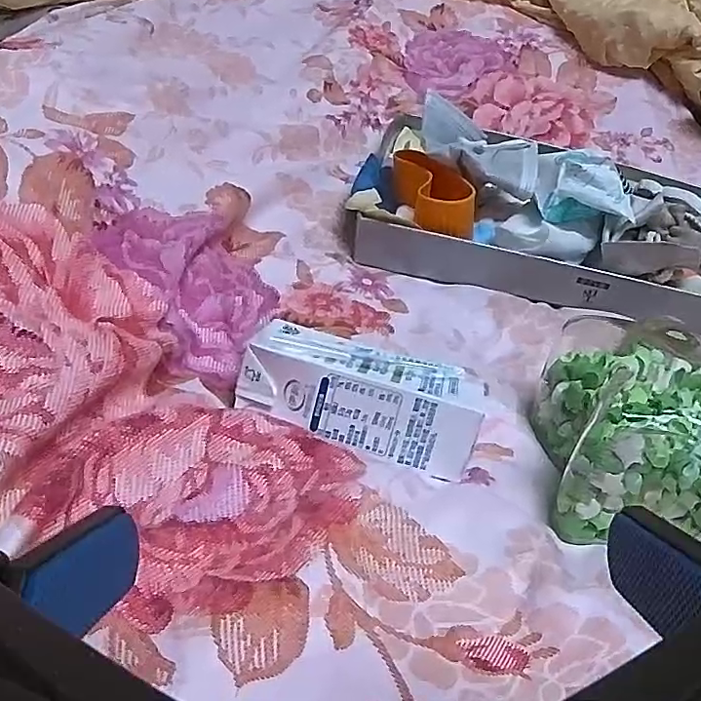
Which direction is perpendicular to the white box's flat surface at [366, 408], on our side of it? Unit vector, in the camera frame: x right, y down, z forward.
x=-0.14, y=0.16, z=-0.98
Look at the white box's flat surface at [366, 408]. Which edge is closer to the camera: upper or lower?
The upper edge.
